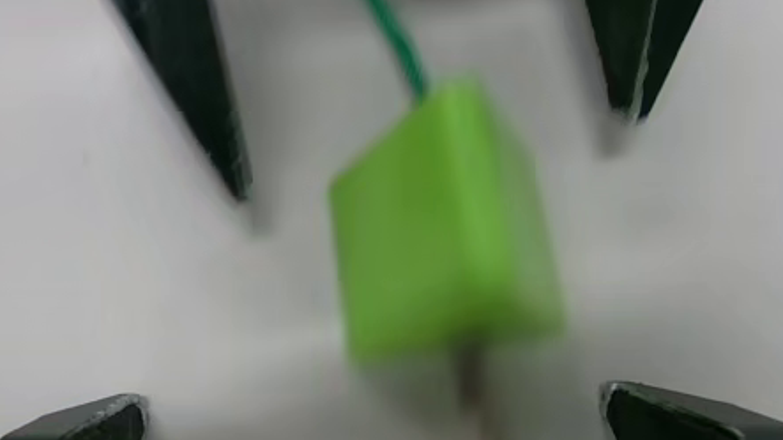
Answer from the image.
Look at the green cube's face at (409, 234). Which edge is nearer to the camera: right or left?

Right.

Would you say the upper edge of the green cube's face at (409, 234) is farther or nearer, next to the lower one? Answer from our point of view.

Farther.

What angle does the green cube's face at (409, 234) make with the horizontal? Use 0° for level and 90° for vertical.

59 degrees.

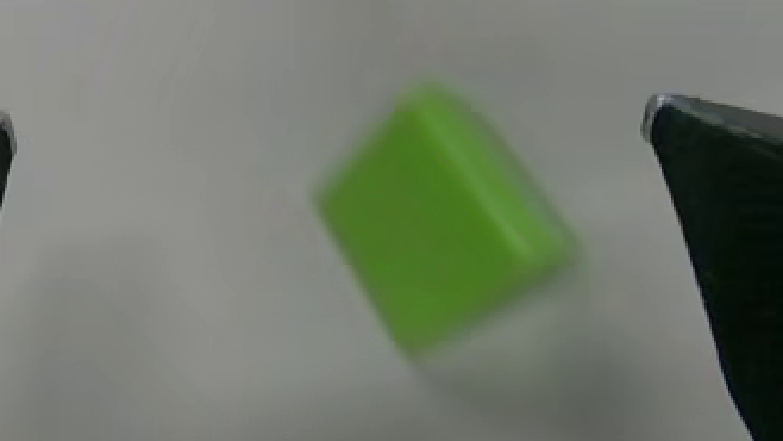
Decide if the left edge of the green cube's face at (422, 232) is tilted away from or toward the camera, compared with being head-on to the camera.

Away.

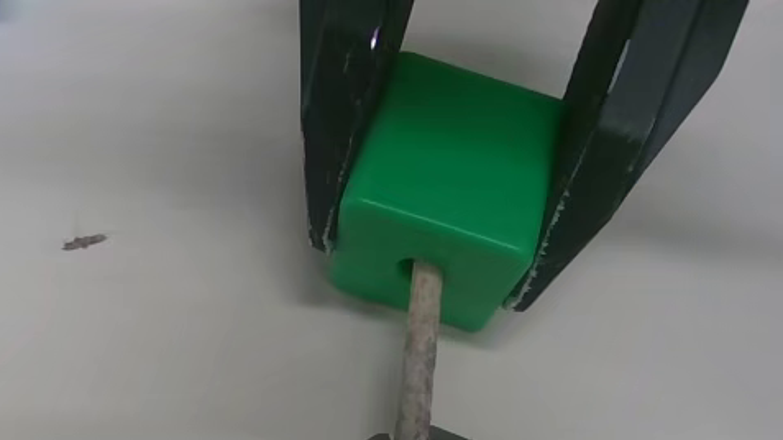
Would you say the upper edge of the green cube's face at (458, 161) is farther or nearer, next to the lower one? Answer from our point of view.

Farther.

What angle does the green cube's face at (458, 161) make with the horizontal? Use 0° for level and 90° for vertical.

5 degrees.

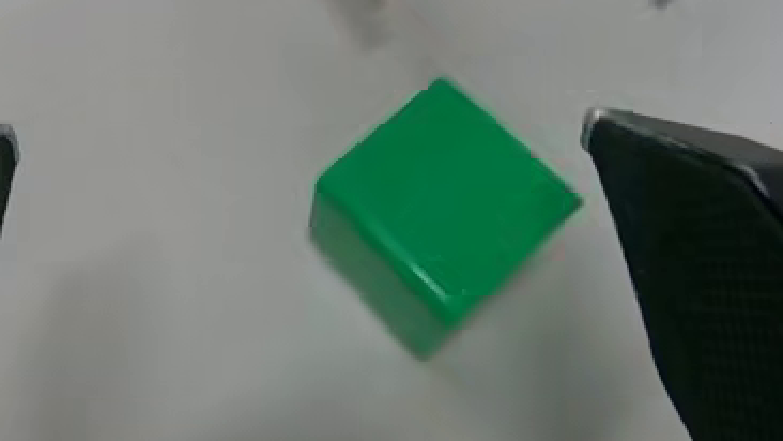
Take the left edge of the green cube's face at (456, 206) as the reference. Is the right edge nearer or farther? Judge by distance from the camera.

Farther.

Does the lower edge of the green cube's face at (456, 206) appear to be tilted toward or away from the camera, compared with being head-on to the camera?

Toward.

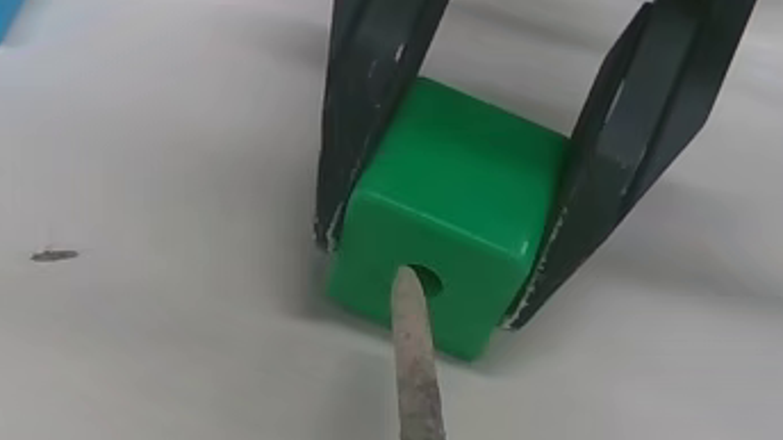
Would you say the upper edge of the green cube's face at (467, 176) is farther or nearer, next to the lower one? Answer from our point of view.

Farther.

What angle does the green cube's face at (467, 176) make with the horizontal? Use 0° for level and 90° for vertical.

7 degrees.

